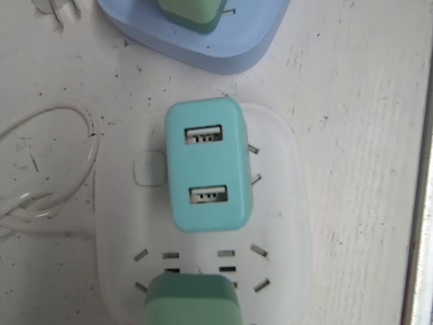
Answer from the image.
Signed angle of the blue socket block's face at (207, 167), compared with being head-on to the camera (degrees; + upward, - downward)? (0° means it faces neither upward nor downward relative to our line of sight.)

0

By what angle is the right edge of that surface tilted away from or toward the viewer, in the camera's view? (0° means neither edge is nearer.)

5° toward

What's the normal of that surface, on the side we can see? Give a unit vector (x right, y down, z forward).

(-0.06, -0.01, -1.00)

